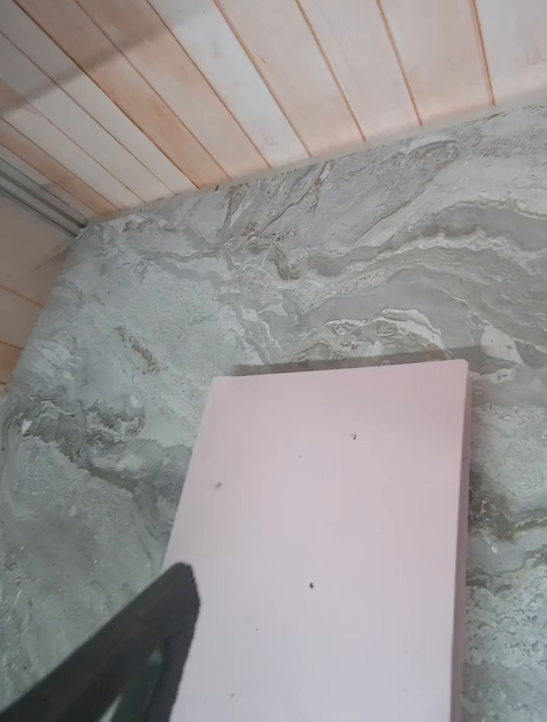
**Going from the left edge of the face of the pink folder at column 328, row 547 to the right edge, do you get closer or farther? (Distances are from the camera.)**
closer

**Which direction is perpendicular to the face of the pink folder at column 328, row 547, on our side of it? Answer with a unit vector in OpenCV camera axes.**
(-0.62, -0.38, -0.68)

